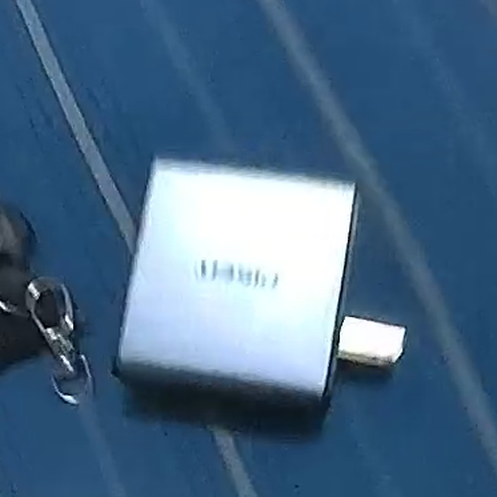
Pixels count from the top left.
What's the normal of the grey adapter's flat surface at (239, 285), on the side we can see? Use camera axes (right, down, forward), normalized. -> (-0.04, -0.24, -0.97)
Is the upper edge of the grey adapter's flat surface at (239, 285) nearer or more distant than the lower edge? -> More distant.
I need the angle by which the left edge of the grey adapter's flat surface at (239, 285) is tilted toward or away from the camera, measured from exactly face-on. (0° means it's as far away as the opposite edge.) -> 3 degrees away from the camera.
